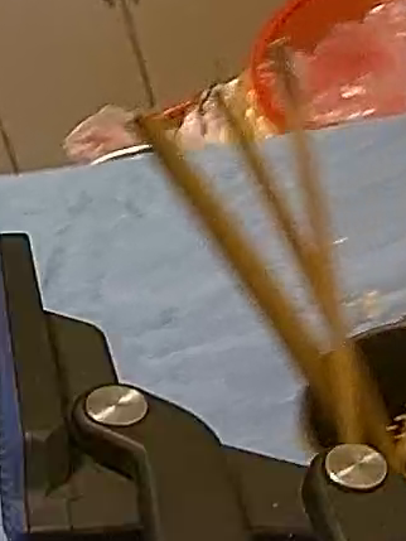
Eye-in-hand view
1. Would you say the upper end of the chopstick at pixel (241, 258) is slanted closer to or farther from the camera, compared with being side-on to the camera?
closer to the camera
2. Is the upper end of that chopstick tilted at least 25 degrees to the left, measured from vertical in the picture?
yep
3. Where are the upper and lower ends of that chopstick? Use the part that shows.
(140, 113) and (337, 404)
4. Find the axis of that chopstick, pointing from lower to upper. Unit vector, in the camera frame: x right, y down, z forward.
(-0.53, -0.73, -0.43)
